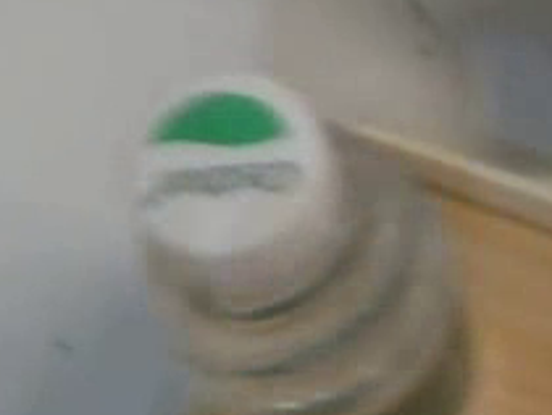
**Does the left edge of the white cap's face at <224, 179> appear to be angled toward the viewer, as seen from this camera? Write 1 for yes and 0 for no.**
0

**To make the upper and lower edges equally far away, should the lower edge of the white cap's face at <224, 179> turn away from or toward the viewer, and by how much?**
Turn it away from the viewer by 17°

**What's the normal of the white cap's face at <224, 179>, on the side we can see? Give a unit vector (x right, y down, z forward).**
(-0.15, -0.27, -0.95)

